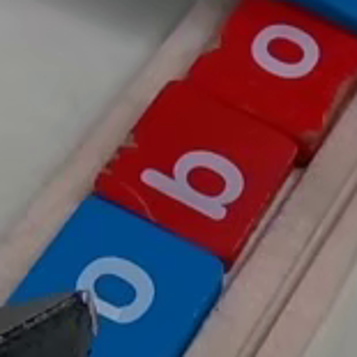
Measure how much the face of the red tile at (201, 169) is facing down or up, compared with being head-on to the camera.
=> up by 30°
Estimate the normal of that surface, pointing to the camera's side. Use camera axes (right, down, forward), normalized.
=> x=0.04, y=-0.49, z=-0.87
